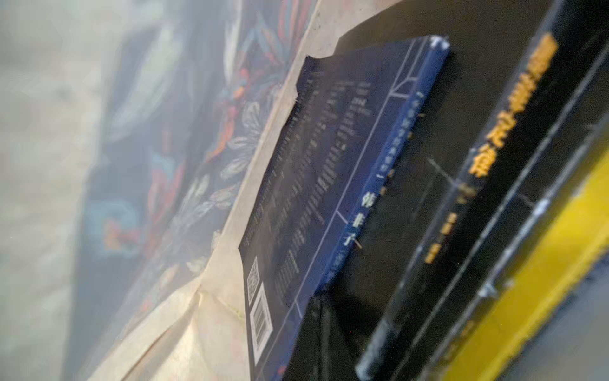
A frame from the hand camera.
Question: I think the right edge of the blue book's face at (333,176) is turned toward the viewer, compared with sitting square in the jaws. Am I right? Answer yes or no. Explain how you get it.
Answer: Normal (right, down, forward): x=-0.82, y=-0.28, z=-0.51
Line between the fingertips: x=1.00, y=0.01, z=-0.05
Result: yes

